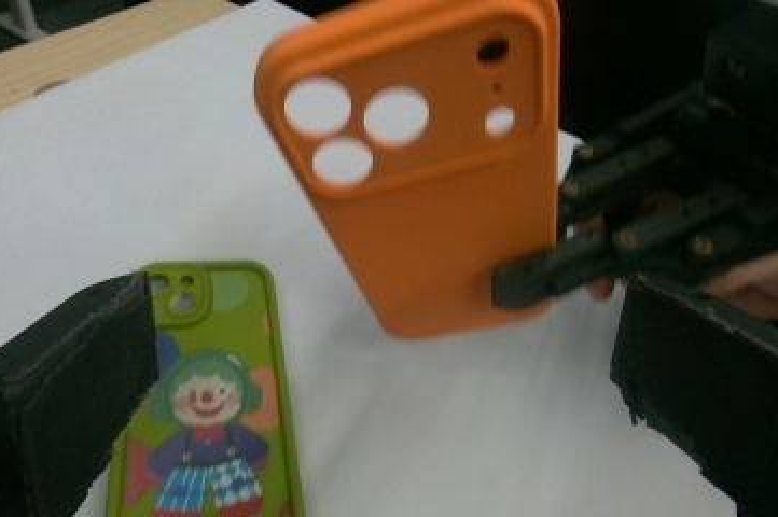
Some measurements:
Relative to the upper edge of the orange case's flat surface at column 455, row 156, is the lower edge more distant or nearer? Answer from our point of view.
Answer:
more distant
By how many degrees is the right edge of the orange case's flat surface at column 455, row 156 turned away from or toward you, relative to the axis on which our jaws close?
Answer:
away by 2°
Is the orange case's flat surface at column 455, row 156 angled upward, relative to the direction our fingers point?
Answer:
no
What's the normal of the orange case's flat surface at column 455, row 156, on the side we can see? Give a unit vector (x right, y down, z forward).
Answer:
x=0.10, y=0.78, z=-0.62
